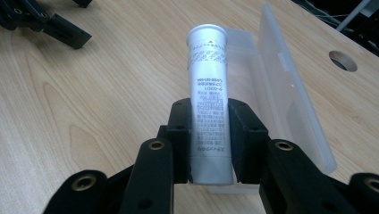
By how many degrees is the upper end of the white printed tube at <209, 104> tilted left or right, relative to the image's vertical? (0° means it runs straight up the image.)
left by 3 degrees
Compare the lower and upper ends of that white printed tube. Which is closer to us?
lower
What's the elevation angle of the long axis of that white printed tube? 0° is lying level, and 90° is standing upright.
15 degrees
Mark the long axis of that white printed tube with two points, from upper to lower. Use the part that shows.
<204, 24> and <213, 184>
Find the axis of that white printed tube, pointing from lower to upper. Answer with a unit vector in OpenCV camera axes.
x=-0.02, y=-0.95, z=0.31
